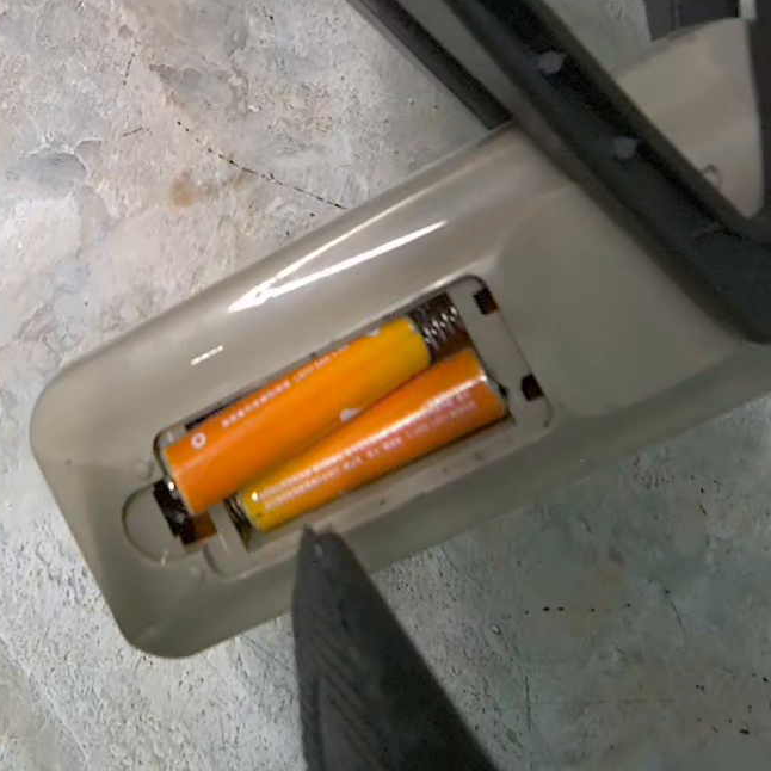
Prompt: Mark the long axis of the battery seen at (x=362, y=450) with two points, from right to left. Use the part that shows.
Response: (x=490, y=377) and (x=237, y=521)

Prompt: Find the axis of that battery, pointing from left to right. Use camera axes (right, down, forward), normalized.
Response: (0.86, -0.50, -0.08)

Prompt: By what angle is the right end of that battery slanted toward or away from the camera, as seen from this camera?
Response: 8° toward.

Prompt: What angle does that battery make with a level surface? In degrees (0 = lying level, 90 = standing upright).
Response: 23°.

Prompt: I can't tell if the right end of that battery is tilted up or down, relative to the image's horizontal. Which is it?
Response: Up.

